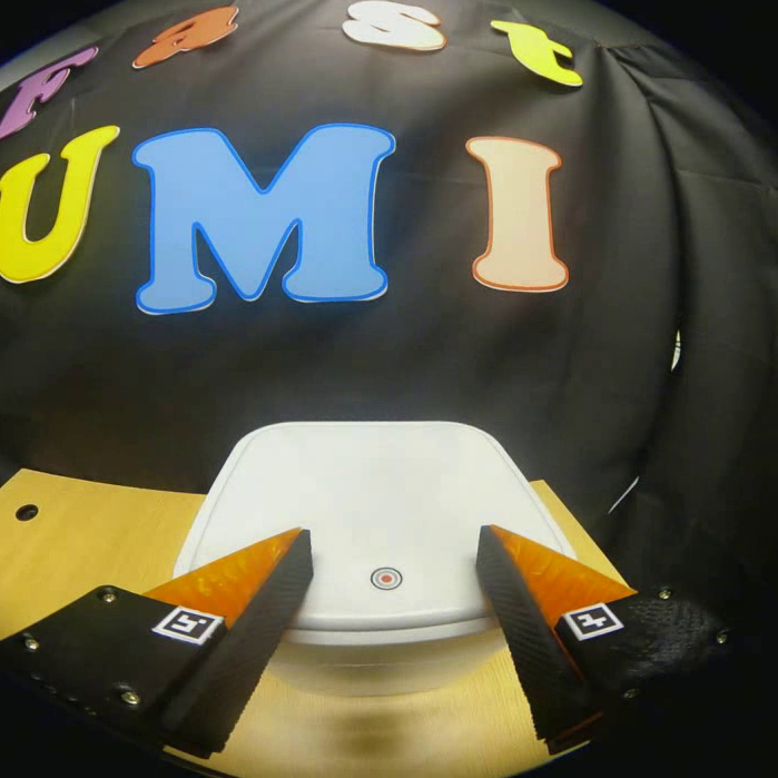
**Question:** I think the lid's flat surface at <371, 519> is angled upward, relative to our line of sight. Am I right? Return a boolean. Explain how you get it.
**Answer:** Normal (right, down, forward): [0.02, -0.91, -0.42]
Result: True

